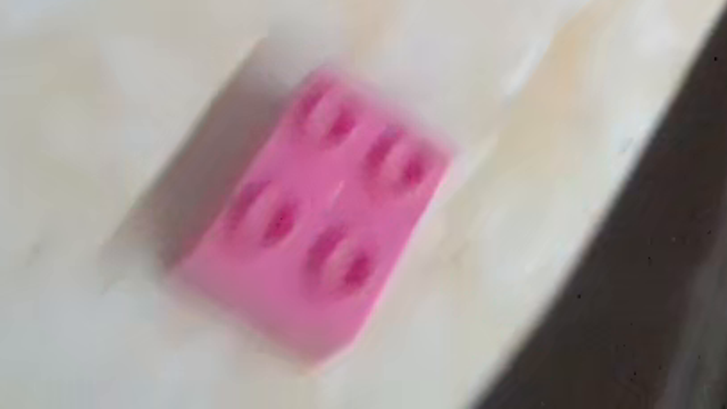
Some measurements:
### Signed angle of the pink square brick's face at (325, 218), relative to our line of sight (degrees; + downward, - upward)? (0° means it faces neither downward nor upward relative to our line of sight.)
-7

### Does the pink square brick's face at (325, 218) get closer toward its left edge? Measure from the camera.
yes

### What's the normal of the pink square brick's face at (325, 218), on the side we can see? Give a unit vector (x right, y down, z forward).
(0.29, -0.13, -0.95)

